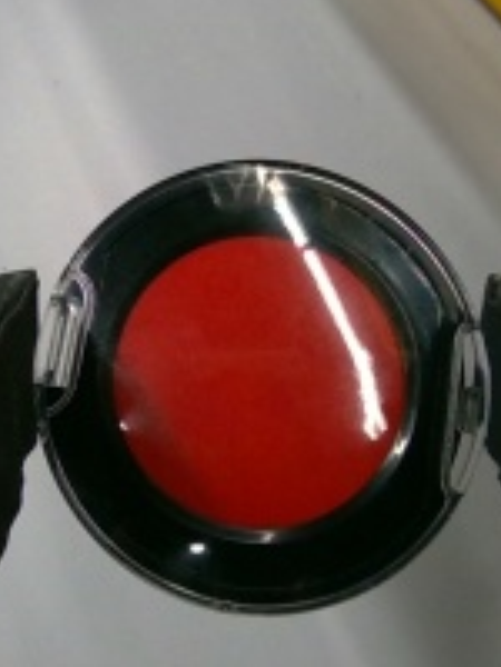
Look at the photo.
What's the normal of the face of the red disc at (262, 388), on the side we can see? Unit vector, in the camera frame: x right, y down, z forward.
[0.00, -0.01, -1.00]
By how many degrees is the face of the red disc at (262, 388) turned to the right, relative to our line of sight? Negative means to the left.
1
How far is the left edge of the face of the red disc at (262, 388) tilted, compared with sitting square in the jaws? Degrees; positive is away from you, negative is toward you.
5
